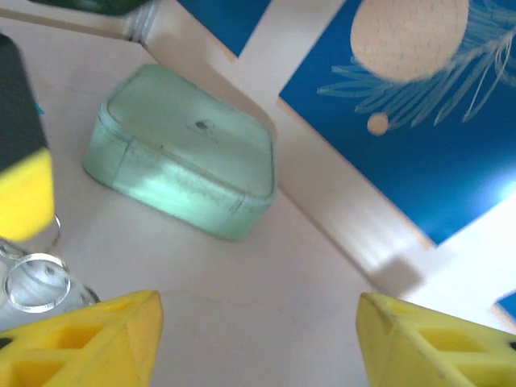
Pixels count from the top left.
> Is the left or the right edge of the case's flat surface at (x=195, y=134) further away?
right
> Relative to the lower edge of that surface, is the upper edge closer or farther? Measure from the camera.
farther
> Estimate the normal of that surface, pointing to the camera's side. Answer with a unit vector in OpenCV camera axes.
(0.54, -0.65, -0.54)
